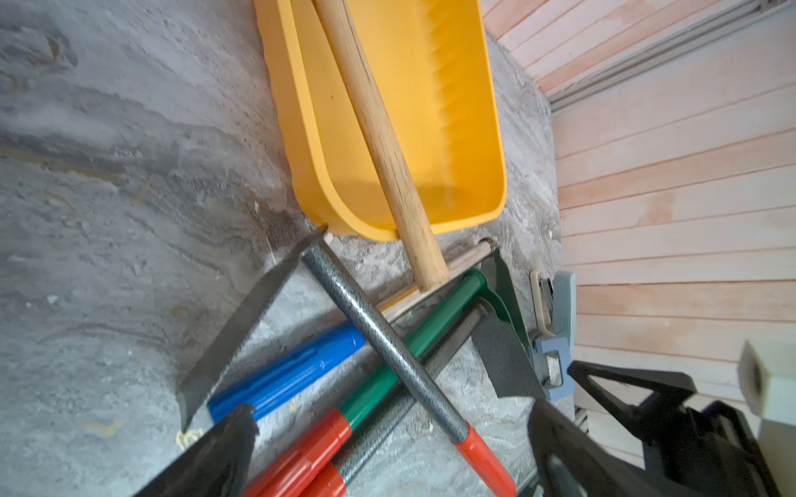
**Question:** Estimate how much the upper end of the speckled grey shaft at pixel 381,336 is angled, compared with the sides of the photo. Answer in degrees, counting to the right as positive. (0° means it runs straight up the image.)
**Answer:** -39

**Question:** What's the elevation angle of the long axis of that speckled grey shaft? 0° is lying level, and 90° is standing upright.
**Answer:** 3°

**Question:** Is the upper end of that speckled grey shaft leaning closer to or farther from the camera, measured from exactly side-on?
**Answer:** Closer

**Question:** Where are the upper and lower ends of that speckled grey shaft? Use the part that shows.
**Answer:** 309,246 and 465,439

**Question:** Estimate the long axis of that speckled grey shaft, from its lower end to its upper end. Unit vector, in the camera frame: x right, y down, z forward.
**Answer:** x=-0.55, y=-0.76, z=-0.33

